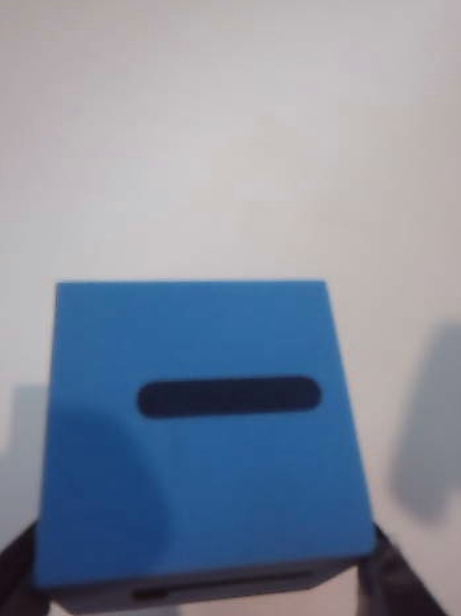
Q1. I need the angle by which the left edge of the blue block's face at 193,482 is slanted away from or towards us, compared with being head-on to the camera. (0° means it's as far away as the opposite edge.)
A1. 3 degrees towards

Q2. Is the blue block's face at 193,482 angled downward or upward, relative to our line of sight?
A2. up

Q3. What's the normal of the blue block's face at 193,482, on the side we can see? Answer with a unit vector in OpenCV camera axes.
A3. x=0.11, y=-0.49, z=-0.86

